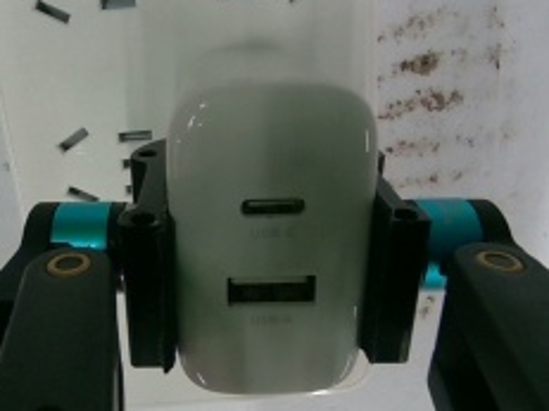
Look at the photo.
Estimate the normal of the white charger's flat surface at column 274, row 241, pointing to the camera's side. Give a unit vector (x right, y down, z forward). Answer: x=0.15, y=0.25, z=-0.96
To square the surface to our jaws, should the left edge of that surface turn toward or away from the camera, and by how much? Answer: 0 deg.
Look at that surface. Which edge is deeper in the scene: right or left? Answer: Right.
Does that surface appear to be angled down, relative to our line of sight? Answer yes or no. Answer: Yes.
